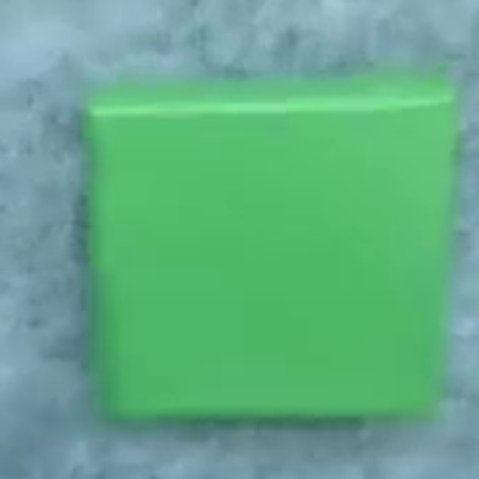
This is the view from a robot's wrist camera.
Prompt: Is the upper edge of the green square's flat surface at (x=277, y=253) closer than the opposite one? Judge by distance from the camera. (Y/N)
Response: Y

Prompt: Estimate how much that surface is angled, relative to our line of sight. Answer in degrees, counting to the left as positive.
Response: -10

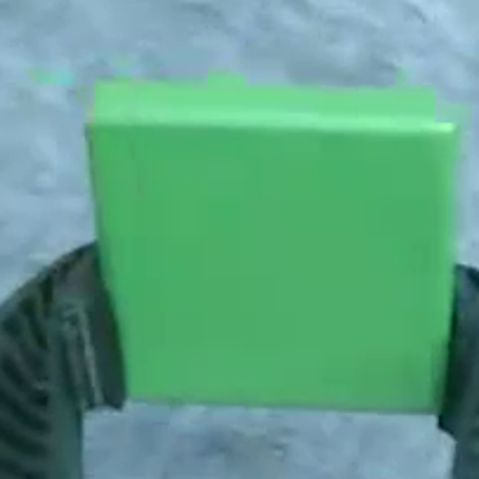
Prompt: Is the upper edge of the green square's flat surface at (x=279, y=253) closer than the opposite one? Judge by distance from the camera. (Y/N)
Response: Y

